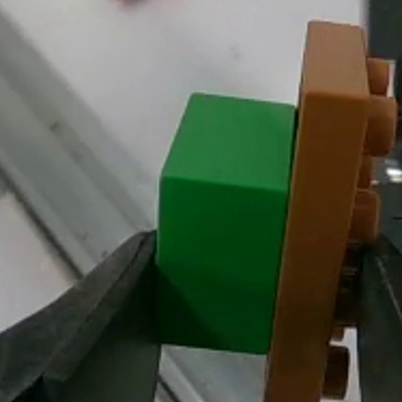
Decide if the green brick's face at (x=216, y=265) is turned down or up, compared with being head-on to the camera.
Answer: Down
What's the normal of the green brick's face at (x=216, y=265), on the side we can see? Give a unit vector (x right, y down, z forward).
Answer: (-0.13, 0.50, -0.86)
